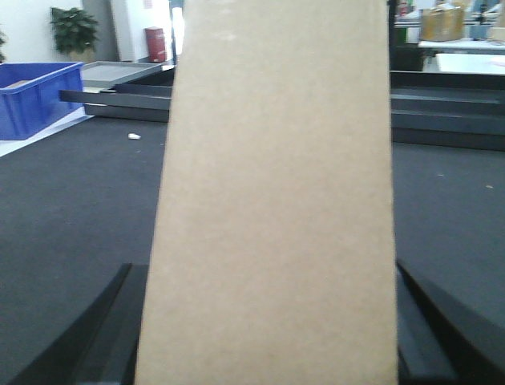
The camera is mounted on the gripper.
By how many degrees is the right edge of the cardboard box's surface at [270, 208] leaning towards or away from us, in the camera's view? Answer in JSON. {"direction": "towards", "degrees": 1}
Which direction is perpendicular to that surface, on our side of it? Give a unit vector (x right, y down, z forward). (-0.07, -0.15, -0.99)
